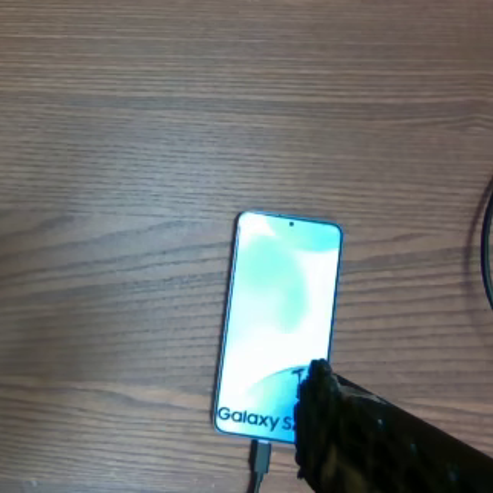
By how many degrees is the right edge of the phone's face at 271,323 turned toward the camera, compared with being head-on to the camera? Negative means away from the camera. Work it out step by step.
Normal (right, down, forward): (0.31, -0.02, -0.95)
Result: -21
